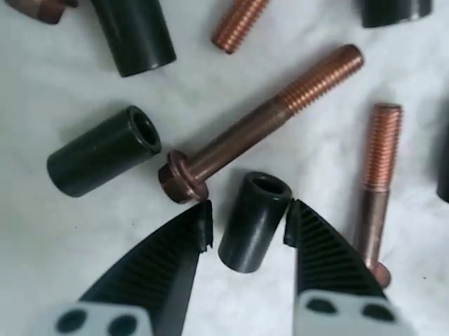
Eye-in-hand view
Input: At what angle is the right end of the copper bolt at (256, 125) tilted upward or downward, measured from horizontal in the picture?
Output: 36° up
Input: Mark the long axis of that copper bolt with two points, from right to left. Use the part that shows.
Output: (360, 50) and (164, 191)
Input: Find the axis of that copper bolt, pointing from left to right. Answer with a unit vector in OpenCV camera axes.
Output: [0.80, -0.57, -0.18]
